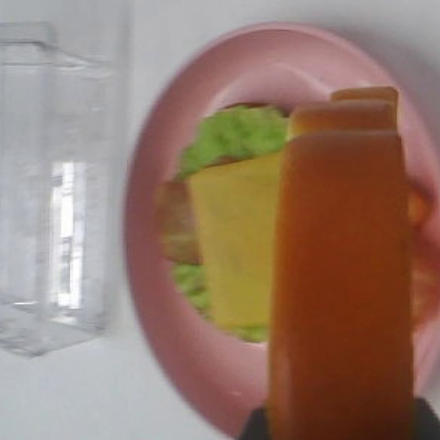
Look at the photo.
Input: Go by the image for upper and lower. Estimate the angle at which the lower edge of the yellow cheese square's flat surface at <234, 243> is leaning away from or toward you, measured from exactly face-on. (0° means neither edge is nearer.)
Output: Away by 6 degrees
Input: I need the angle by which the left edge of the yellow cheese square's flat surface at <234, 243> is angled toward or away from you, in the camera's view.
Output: Away by 43 degrees
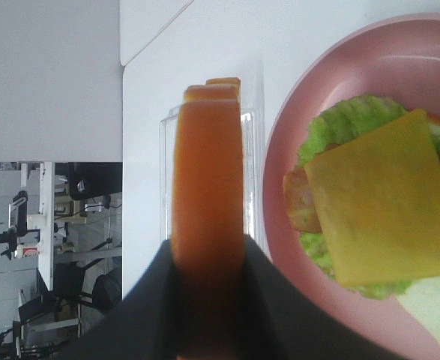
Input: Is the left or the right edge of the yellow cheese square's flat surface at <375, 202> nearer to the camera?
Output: Right
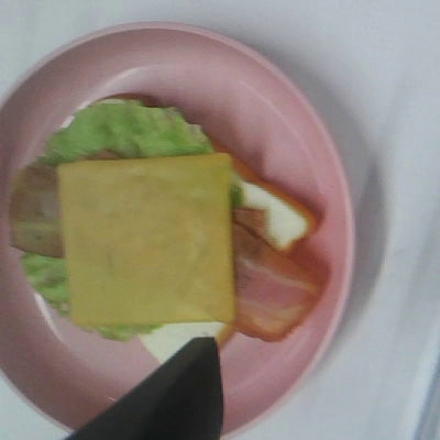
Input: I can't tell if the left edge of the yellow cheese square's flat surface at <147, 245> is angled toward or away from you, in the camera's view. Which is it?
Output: Away
